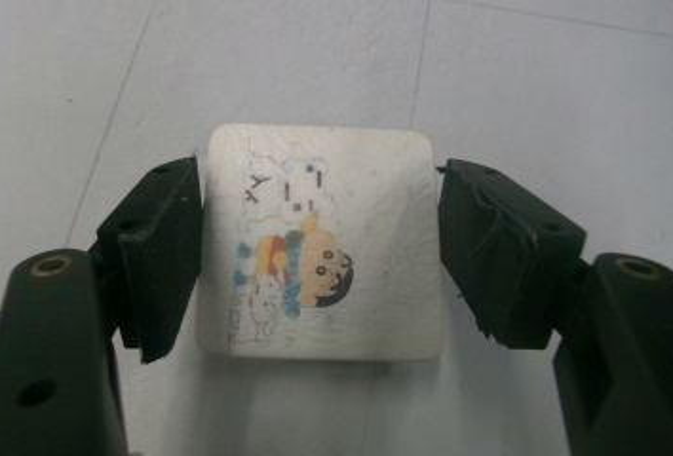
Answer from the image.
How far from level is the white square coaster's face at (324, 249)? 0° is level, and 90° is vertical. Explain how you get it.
Normal (right, down, forward): x=0.12, y=-0.20, z=-0.97
Up: x=0.10, y=-0.28, z=-0.96
Result: 5 degrees
